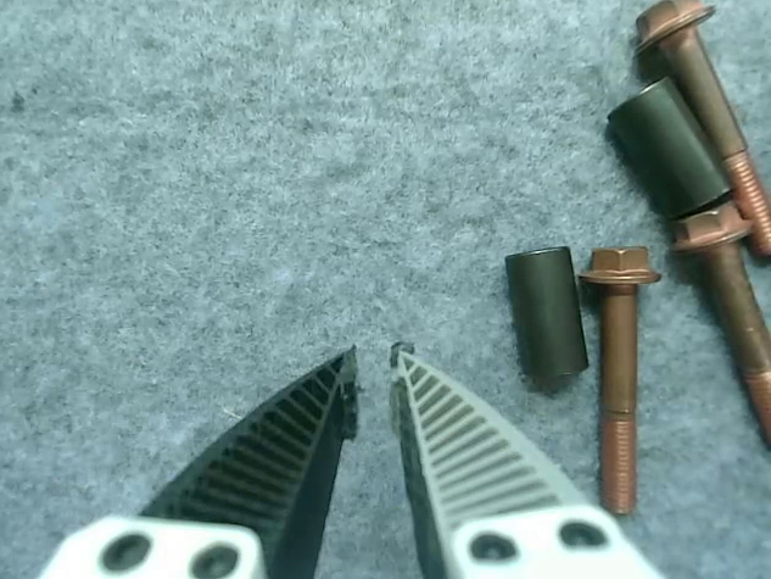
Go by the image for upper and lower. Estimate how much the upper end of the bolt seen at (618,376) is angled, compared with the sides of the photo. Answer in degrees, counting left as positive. 0
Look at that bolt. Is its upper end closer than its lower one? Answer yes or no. yes
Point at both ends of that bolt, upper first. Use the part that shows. (618,247) and (619,515)
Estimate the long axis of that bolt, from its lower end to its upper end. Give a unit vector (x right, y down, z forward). x=-0.06, y=-0.99, z=-0.13
